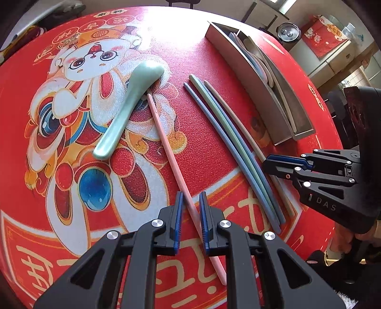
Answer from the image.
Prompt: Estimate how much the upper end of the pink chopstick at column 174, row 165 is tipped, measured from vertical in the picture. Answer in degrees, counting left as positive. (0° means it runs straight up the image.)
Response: 22

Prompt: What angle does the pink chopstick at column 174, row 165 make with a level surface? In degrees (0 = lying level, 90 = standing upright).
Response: 0°.

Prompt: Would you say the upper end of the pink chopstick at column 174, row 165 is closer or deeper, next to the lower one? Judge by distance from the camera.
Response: Deeper.

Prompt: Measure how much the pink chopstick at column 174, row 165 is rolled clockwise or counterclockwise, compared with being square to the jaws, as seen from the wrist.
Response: 25° counterclockwise.

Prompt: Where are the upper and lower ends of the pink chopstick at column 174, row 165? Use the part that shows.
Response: column 146, row 90 and column 205, row 239

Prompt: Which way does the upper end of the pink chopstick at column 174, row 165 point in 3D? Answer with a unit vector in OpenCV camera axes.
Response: (-0.38, -0.90, 0.20)

